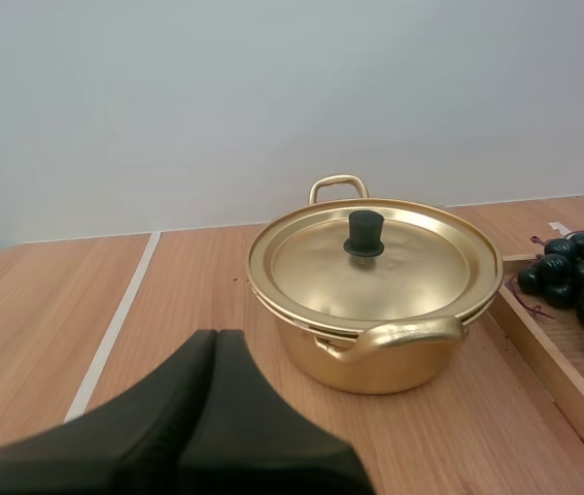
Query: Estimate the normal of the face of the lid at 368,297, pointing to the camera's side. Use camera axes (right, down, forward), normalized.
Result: x=-0.03, y=-0.84, z=-0.54
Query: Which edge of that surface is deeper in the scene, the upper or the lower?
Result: The upper edge
